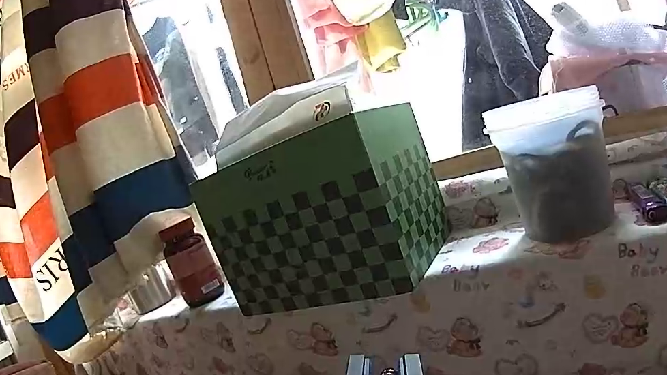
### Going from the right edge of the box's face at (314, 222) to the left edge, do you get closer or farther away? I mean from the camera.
farther away

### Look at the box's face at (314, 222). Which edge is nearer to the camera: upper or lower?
the upper edge

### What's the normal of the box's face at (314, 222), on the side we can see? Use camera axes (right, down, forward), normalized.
x=-0.45, y=0.25, z=-0.86

